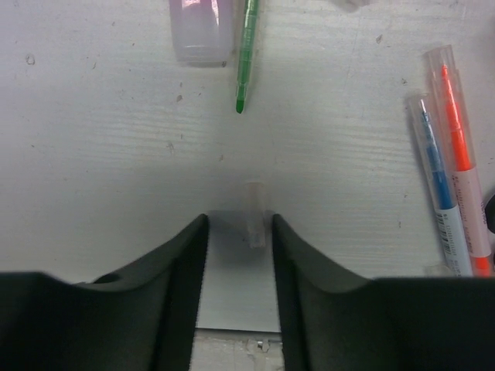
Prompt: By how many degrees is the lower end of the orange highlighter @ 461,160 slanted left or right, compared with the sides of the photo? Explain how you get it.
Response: Ends: lower 484,276; upper 439,47
Result: right by 11°

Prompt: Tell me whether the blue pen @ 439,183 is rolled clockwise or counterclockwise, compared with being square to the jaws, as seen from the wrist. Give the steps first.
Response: Ends: upper 417,95; lower 462,276
Axis, lower to upper (right, down, forward): [-0.39, -0.88, -0.25]
Fingers: [0.00, -0.74, 0.67]
Result: counterclockwise

